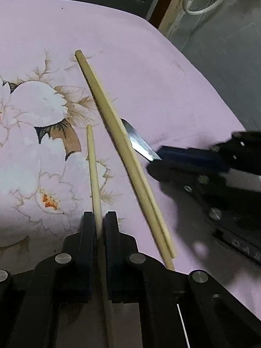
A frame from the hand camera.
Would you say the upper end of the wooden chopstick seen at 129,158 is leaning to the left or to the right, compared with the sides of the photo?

To the left.

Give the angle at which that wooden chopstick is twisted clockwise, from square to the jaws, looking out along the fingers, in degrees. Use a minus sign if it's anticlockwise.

-23

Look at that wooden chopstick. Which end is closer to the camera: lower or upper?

The lower end.

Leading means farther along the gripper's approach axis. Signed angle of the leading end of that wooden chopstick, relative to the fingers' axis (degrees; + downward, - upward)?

-52

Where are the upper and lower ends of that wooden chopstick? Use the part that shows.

77,50 and 173,269

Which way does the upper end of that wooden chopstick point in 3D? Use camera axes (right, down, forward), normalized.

x=-0.38, y=-0.89, z=0.27

